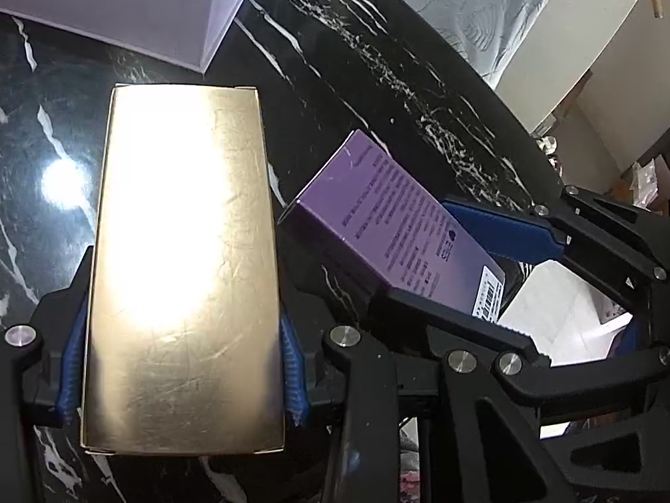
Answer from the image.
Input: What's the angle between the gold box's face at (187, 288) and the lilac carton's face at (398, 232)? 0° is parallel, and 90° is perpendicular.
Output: 13 deg
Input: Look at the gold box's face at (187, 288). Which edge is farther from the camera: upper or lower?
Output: upper
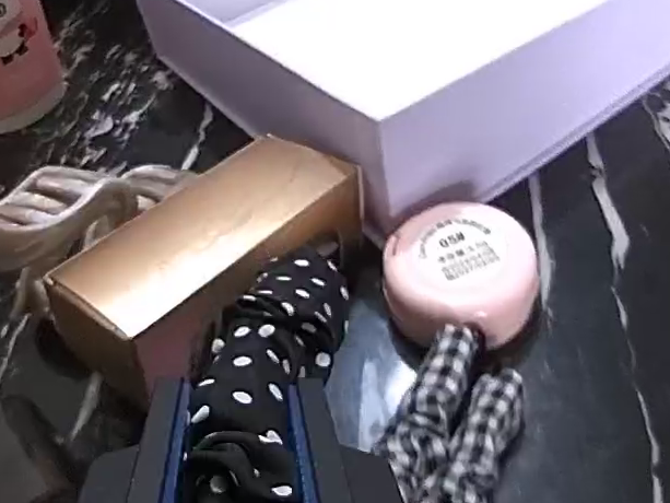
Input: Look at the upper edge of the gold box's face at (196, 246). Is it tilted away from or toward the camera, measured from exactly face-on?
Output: away
